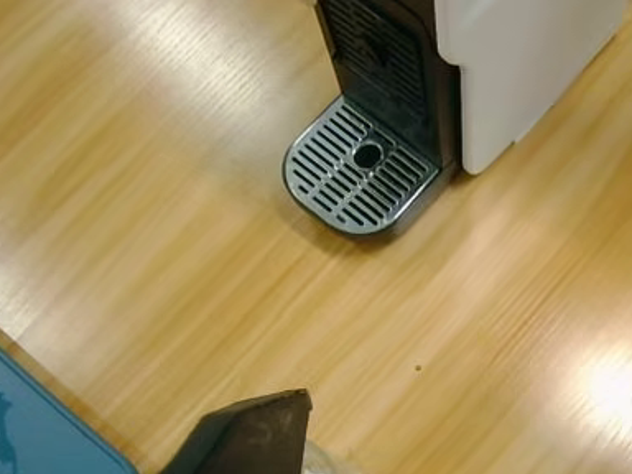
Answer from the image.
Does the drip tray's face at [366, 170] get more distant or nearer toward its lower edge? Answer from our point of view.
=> nearer
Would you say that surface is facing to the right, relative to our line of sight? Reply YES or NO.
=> NO
